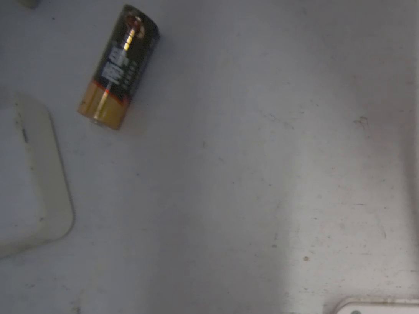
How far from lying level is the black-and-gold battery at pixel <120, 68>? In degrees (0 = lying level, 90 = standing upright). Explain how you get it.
Ends: upper <144, 13>; lower <96, 121>
Axis, lower to upper (right, down, forward): x=0.39, y=-0.91, z=0.16
Up: x=-0.55, y=-0.37, z=-0.75
Result: 0°

